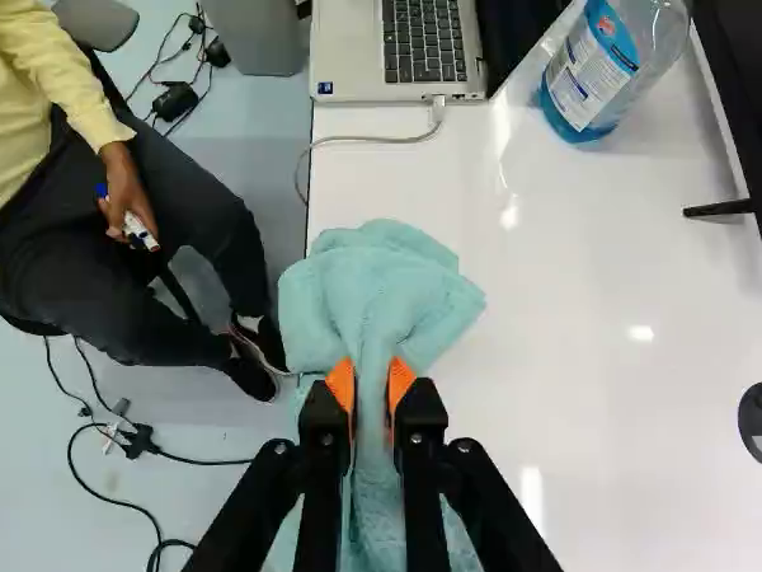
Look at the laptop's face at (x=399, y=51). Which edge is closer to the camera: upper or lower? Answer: lower
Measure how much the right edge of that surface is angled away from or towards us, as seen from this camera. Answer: 5 degrees away
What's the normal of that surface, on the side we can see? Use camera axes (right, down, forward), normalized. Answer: x=0.03, y=-0.30, z=-0.95
